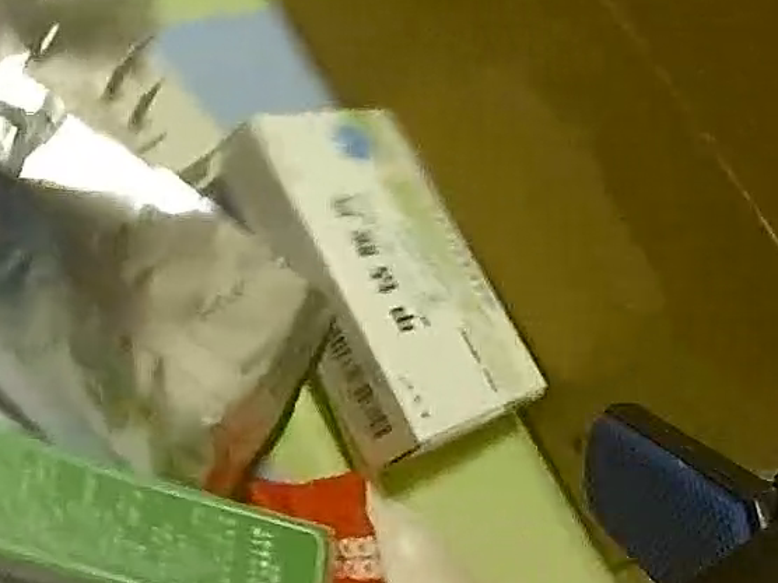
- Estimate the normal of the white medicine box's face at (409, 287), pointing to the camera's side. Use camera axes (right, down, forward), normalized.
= [0.53, -0.45, -0.72]
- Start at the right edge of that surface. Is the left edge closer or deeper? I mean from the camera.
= closer
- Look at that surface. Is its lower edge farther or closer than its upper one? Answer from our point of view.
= closer
